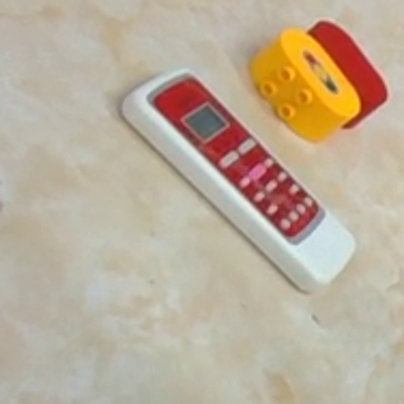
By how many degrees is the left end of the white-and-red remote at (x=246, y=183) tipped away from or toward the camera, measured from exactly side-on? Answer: 0 deg
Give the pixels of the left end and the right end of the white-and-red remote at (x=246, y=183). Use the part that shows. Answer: (x=143, y=83) and (x=338, y=273)
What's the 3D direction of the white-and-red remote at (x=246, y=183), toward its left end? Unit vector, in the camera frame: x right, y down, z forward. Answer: [-0.69, -0.73, 0.02]
